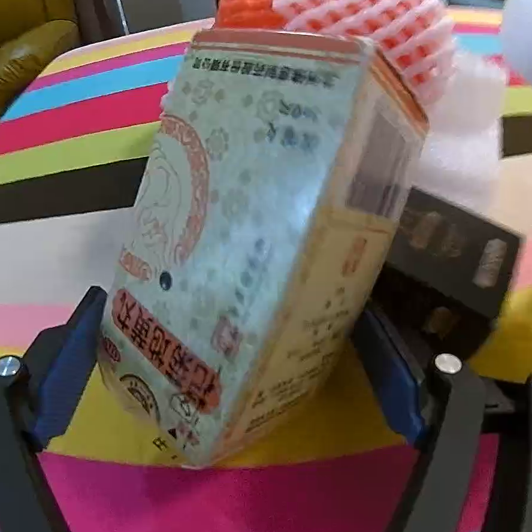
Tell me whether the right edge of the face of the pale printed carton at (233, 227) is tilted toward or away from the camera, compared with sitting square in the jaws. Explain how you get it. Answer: Normal (right, down, forward): (-0.46, -0.01, -0.89)
Line between the fingertips: (0.99, -0.01, 0.11)
Result: toward the camera
